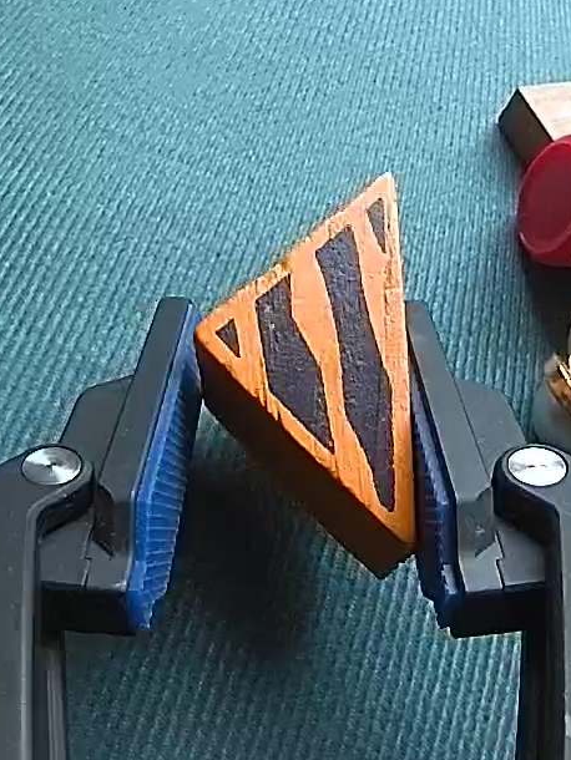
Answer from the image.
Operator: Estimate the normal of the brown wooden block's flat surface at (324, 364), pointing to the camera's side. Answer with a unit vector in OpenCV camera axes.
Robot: x=0.06, y=-0.36, z=-0.93
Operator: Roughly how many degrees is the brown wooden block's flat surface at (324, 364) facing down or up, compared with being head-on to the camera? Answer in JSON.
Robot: {"direction": "up", "degrees": 22}
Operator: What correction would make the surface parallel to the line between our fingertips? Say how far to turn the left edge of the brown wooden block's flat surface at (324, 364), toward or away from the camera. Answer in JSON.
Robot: {"turn": "away", "degrees": 3}
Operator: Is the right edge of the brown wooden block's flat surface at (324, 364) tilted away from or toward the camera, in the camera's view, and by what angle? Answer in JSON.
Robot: {"direction": "away", "degrees": 6}
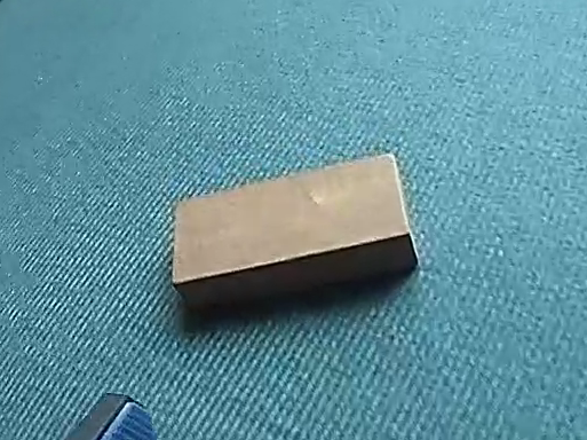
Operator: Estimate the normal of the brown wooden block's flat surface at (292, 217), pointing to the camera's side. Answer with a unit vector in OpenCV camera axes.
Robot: x=-0.28, y=-0.61, z=-0.75
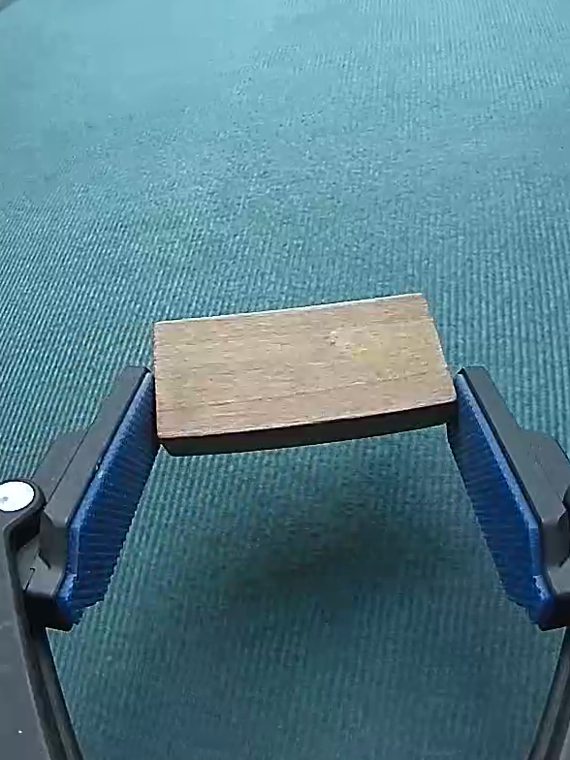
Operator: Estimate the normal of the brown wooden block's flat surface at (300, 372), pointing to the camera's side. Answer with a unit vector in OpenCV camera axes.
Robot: x=-0.07, y=-0.50, z=-0.86
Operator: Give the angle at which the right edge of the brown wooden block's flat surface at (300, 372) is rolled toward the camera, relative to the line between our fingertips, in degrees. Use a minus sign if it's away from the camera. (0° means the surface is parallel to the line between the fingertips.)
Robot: 2
